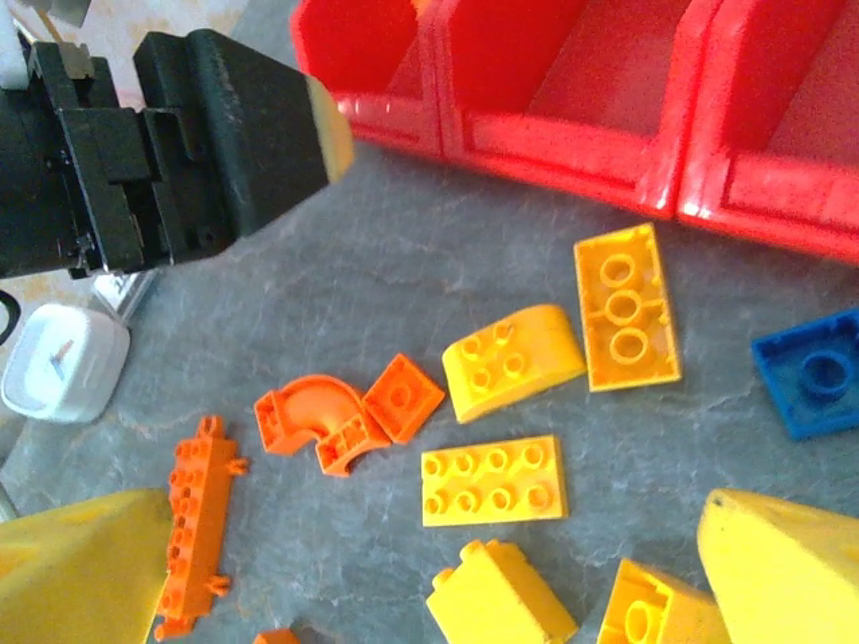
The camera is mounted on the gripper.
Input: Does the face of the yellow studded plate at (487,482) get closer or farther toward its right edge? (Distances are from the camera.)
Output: closer
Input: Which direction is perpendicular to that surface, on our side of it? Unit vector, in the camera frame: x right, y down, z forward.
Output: x=-0.52, y=-0.31, z=-0.79
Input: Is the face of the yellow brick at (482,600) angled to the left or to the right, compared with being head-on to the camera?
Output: left
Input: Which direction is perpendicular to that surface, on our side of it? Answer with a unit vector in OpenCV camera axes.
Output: x=-0.53, y=-0.32, z=-0.79
